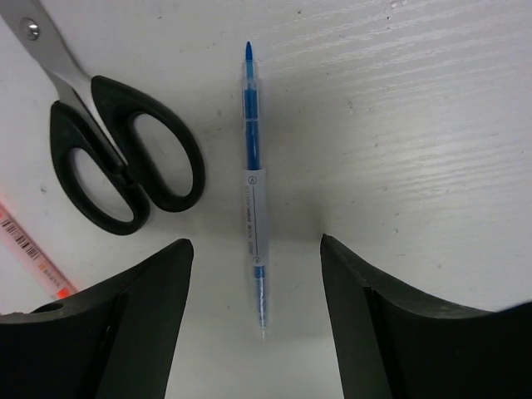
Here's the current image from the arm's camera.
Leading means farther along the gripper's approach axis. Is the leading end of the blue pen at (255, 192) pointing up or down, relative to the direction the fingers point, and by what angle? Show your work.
Ends: upper (248, 42); lower (262, 338)
Axis, lower to upper (right, down, forward): [-0.03, -0.89, -0.46]
Fingers: [0.00, -0.76, 0.65]
Result: up by 68 degrees

